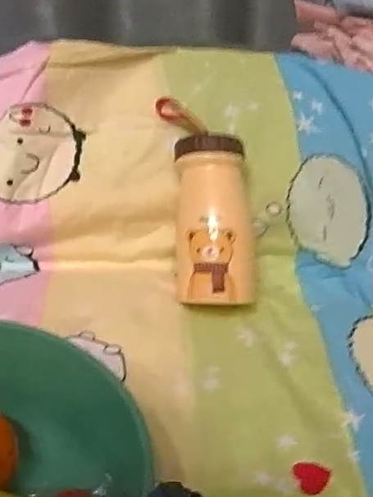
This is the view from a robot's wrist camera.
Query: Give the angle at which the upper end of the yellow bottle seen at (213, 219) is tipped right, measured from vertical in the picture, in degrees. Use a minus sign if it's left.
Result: -3
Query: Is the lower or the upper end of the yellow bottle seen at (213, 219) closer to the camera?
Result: Lower
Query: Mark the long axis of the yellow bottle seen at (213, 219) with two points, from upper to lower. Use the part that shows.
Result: (207, 133) and (215, 305)
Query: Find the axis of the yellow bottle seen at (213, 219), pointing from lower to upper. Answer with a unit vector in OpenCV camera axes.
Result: [-0.01, -0.99, 0.16]
